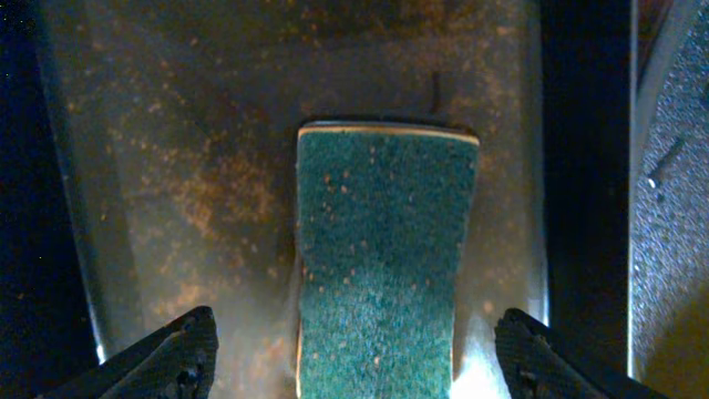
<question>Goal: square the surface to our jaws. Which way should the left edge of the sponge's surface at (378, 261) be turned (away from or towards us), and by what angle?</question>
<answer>turn it towards us by 1°</answer>
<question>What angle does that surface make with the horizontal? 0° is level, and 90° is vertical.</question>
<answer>1°</answer>
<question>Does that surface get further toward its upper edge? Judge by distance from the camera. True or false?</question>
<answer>false</answer>
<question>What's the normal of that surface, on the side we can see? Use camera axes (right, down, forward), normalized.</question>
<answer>[-0.03, 0.12, -0.99]</answer>
